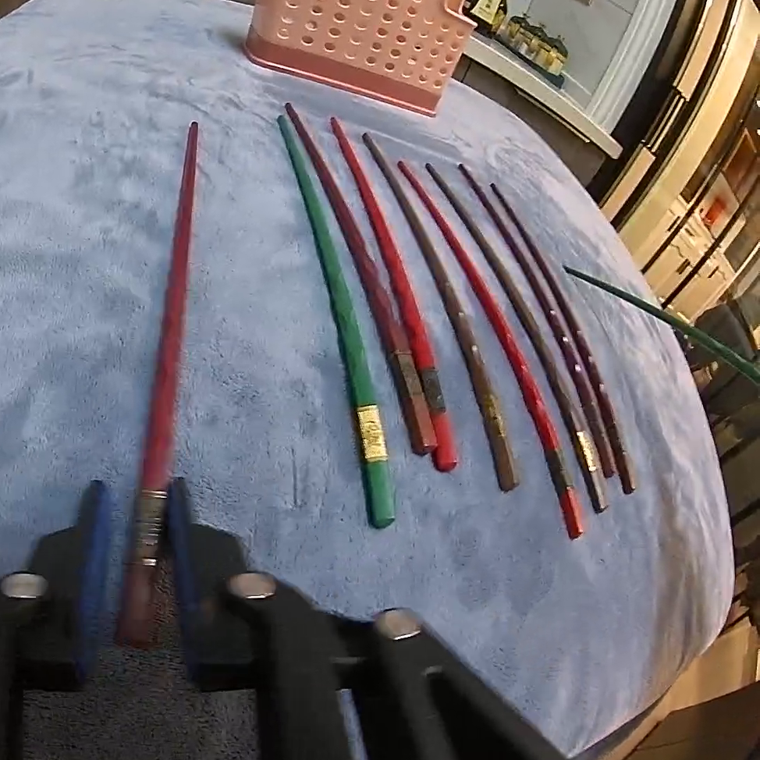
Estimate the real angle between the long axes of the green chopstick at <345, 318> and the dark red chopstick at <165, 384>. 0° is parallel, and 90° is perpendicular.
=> 4°.
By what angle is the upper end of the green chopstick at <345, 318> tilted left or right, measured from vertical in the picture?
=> 14° left.
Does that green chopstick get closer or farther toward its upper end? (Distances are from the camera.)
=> Farther.
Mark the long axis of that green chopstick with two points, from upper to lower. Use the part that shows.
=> <281, 115> and <382, 527>
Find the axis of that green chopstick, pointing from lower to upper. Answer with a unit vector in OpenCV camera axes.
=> (-0.20, -0.84, 0.50)
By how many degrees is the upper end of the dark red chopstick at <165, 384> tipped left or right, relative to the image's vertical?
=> 7° right.
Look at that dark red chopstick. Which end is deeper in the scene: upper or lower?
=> The upper end.
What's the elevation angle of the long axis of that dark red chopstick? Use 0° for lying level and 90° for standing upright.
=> 0°.
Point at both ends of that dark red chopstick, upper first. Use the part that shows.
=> <193, 121> and <131, 646>
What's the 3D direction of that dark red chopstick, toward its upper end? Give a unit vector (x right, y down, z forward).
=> (-0.15, -0.84, 0.53)
